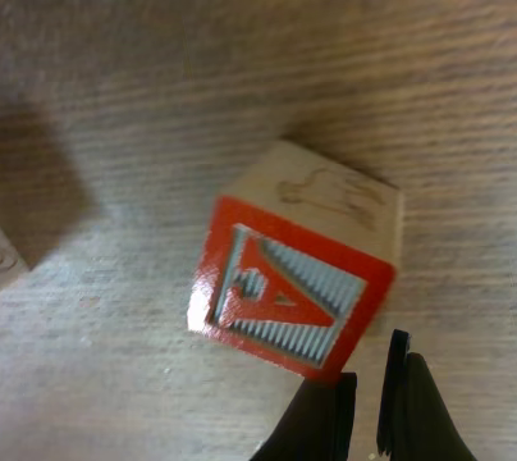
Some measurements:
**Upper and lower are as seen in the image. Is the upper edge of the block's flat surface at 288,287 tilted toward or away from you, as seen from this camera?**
Toward.

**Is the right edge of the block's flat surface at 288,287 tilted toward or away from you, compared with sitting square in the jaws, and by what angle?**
Toward by 8°.

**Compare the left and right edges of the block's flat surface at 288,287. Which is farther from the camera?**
Left.

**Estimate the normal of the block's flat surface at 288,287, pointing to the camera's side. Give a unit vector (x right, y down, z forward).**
(-0.34, 0.30, -0.89)

